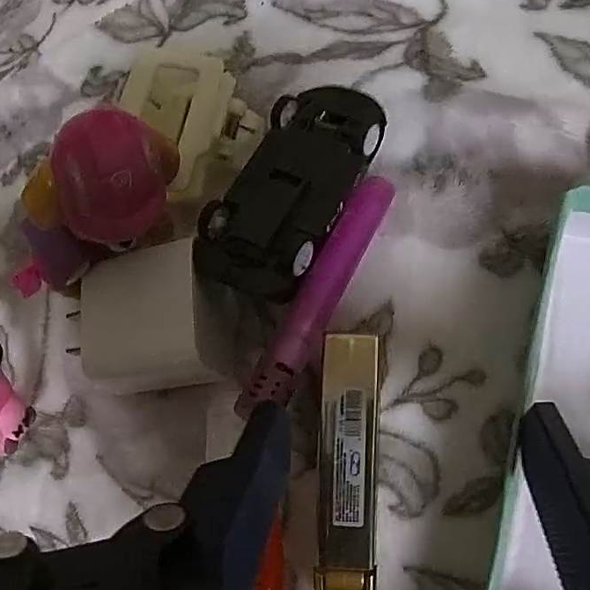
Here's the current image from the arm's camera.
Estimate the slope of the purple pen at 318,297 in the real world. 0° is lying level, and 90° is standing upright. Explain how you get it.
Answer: Ends: upper 381,176; lower 257,419
Axis, lower to upper (right, down, forward): (0.44, -0.83, 0.33)
Up: (-0.27, -0.26, -0.93)
Result: 12°
